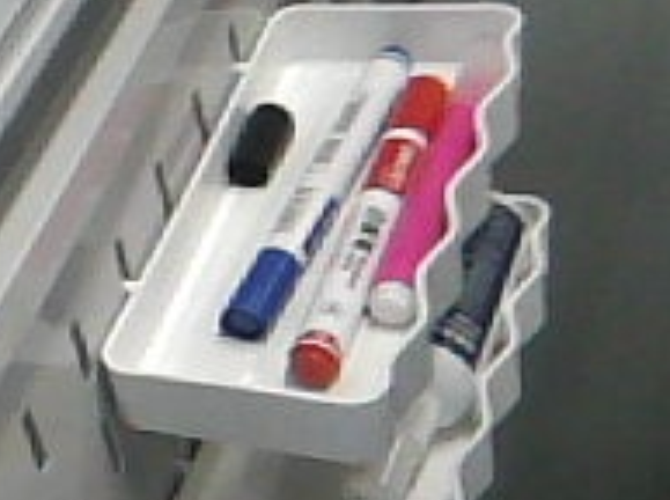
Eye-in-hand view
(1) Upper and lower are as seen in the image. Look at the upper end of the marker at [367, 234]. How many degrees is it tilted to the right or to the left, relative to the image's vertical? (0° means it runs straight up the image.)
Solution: 21 degrees to the right
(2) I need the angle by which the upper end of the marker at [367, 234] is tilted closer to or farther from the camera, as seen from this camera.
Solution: 45 degrees farther from the camera
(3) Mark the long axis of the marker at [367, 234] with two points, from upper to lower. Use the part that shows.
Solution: [429, 75] and [306, 388]
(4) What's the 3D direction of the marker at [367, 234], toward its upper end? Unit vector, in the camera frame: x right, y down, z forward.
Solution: x=0.24, y=-0.68, z=0.70
